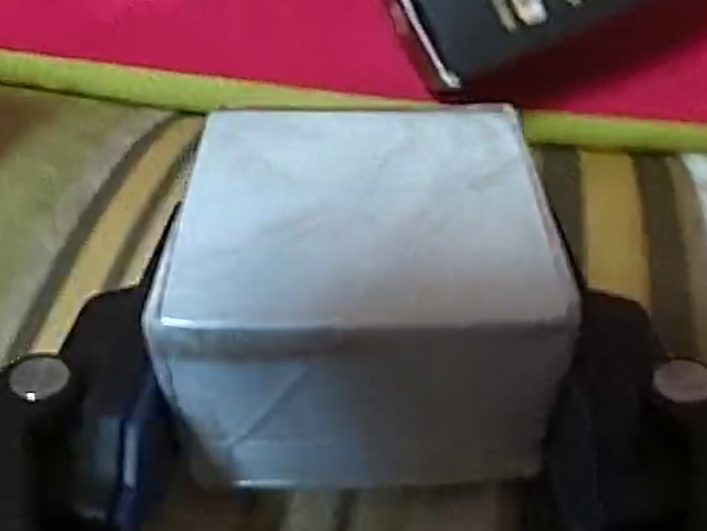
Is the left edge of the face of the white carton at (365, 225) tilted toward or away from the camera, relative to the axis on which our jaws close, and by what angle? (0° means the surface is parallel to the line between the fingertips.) 1° toward
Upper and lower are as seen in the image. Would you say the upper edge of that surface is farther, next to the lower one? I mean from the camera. yes
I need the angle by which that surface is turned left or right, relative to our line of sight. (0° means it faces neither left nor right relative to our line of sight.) 2° right
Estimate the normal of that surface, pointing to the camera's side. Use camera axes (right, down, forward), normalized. [0.01, -0.68, -0.74]
